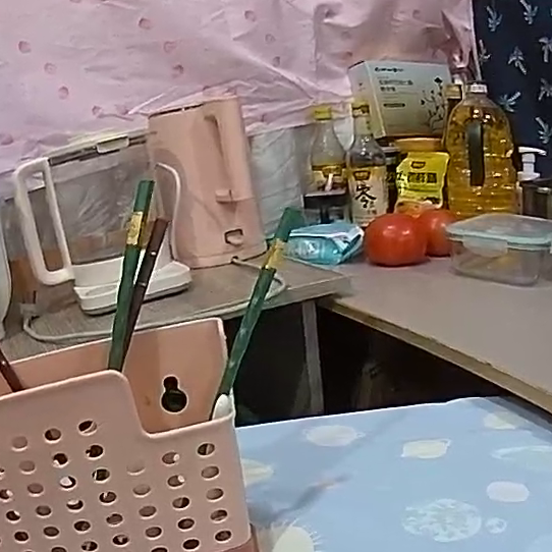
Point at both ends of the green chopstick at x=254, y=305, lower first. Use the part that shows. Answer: x=219, y=405 and x=292, y=207
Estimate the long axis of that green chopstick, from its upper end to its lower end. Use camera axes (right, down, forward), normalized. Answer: x=-0.34, y=0.93, z=-0.13
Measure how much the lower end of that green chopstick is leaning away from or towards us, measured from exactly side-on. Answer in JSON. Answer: {"direction": "towards", "degrees": 4}
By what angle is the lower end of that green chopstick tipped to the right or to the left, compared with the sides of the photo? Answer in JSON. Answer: {"direction": "left", "degrees": 20}
